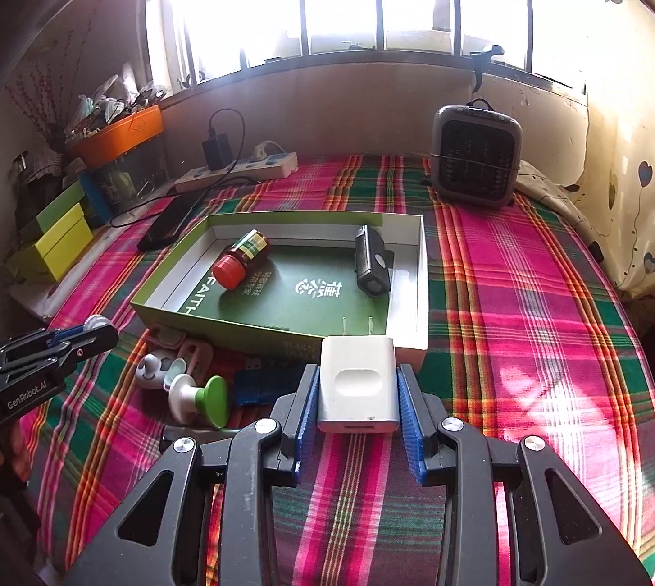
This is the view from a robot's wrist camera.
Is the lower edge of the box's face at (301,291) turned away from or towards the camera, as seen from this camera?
Towards.
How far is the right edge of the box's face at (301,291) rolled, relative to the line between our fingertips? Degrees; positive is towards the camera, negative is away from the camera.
2
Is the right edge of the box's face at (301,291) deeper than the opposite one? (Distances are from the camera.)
No.
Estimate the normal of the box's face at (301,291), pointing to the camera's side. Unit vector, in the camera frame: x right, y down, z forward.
[-0.11, -0.69, -0.71]
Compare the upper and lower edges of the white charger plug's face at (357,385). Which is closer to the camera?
Lower.
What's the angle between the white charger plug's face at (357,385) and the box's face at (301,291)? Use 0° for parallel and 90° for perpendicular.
8°.
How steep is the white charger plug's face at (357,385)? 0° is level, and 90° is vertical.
9°.
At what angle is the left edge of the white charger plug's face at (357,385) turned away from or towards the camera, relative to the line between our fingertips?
2° away.
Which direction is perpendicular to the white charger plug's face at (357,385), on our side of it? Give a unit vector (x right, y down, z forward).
[-0.11, -0.58, -0.81]
